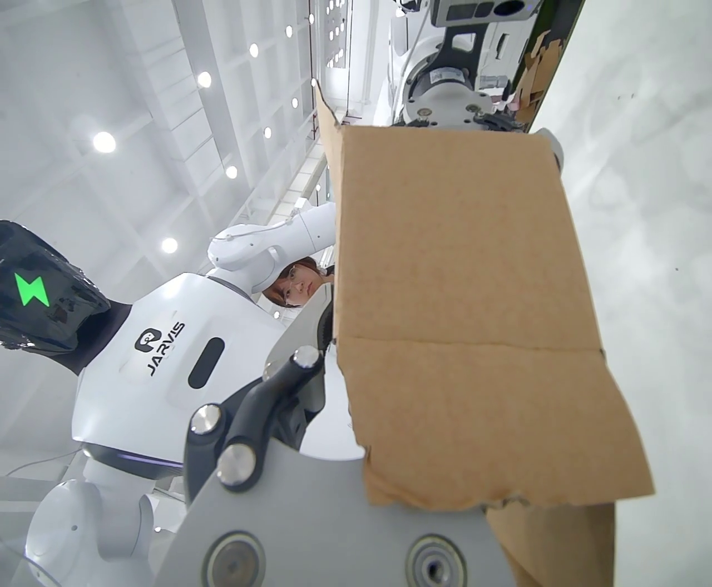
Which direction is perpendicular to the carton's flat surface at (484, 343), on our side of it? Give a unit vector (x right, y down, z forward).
x=0.03, y=-0.39, z=-0.92

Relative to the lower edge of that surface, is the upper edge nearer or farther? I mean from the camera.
Farther.

